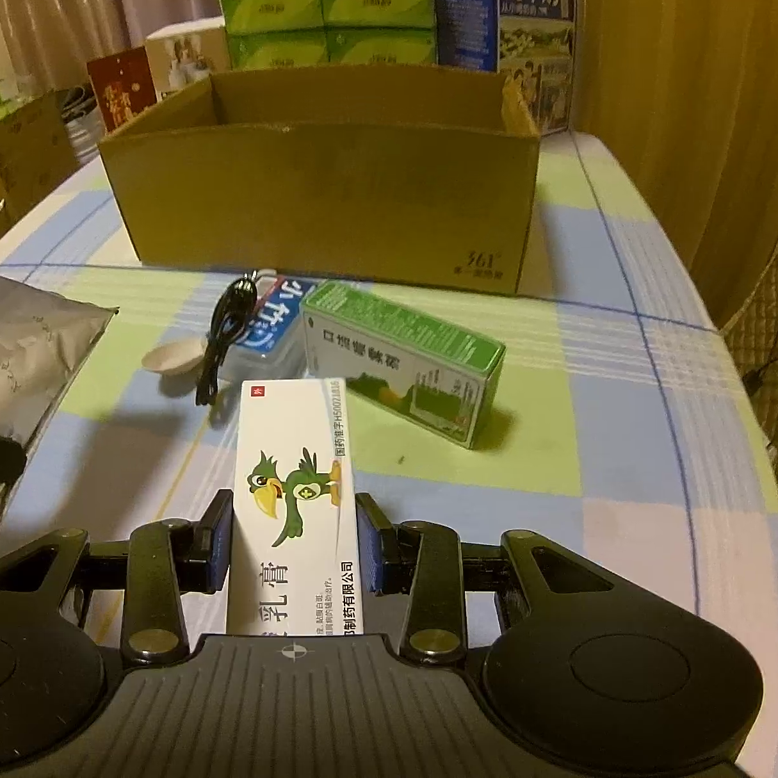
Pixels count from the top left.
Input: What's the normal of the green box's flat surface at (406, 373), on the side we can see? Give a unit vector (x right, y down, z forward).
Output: [-0.51, 0.60, -0.62]
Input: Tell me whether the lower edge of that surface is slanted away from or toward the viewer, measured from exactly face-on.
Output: away from the viewer
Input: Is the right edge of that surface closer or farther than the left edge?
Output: closer
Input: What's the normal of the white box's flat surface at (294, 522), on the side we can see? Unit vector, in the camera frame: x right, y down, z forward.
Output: [0.10, -0.59, -0.80]
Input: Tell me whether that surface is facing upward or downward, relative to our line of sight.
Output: upward
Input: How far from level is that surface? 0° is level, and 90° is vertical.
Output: 7°
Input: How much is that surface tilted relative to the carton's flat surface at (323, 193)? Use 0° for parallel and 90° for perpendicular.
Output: 87°
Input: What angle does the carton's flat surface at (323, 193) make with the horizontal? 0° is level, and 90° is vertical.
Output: 89°
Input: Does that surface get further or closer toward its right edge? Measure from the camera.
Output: closer
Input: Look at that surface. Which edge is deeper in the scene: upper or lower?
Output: the lower edge
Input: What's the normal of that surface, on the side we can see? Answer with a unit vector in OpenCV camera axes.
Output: [-0.17, 0.75, -0.63]
